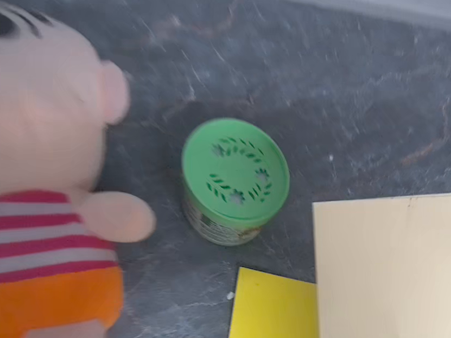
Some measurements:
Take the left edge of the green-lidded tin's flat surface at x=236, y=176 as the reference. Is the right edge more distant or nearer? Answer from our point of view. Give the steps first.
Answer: Normal (right, down, forward): [0.21, -0.43, -0.88]
Result: More distant.
